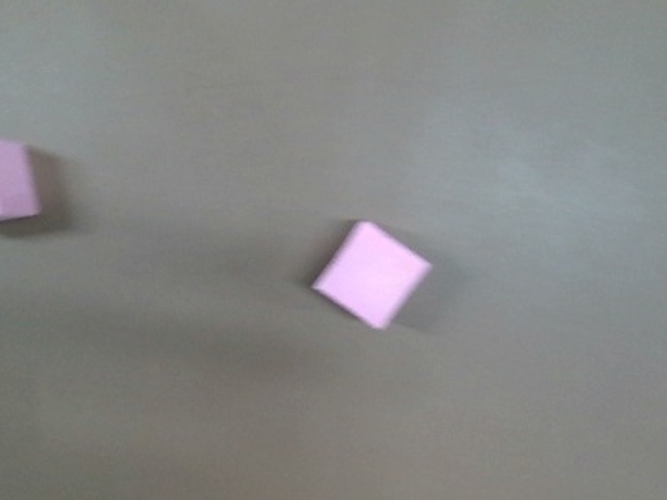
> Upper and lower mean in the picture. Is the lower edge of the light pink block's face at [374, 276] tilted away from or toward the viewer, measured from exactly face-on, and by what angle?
5° away
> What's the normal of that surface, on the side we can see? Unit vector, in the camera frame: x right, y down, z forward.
(-0.04, 0.04, -1.00)
